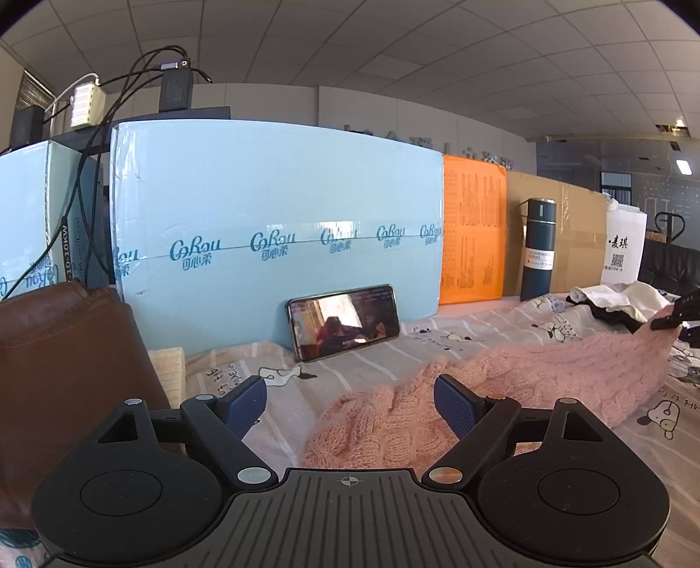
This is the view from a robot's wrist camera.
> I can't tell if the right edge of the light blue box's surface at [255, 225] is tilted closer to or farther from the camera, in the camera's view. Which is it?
Farther.
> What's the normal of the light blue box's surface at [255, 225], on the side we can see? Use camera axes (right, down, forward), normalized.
[0.58, 0.15, -0.80]
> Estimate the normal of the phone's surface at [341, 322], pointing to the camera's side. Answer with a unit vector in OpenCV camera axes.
[0.53, -0.20, -0.82]
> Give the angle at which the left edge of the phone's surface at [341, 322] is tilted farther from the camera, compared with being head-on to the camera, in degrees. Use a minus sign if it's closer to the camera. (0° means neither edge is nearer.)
-31
